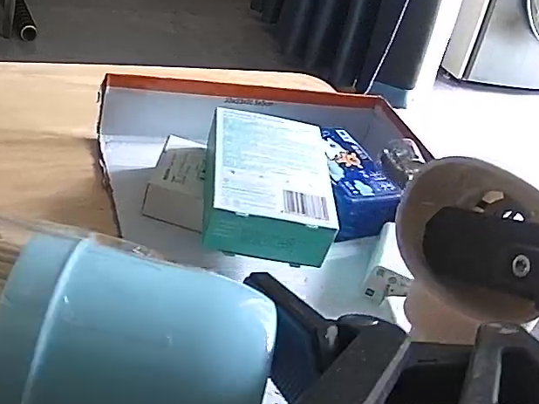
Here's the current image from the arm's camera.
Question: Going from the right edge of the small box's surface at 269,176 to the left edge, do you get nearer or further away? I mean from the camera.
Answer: nearer

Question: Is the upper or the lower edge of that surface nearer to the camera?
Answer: lower

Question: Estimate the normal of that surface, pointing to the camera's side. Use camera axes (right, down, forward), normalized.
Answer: [0.26, -0.75, -0.61]

